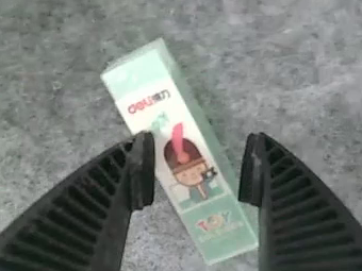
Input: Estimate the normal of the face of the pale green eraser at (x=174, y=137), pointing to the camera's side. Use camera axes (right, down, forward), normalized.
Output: [-0.07, 0.37, -0.93]
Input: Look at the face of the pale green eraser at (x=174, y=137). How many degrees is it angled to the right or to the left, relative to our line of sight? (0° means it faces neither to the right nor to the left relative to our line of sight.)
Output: 5° left
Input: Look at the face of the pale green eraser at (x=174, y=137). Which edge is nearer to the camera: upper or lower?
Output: upper
